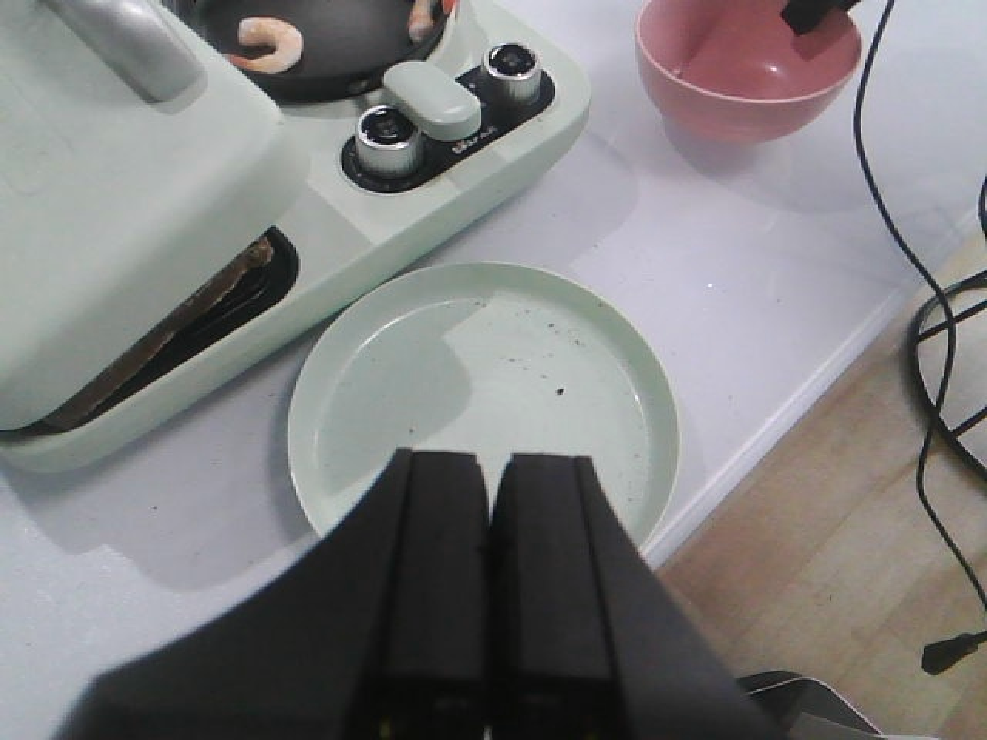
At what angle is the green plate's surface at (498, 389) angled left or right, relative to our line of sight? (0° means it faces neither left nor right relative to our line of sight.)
Right by 4°.
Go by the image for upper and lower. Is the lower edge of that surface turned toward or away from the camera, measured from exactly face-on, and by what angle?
Toward by 29°.
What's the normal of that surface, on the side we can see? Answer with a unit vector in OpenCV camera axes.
x=0.05, y=-0.50, z=-0.86
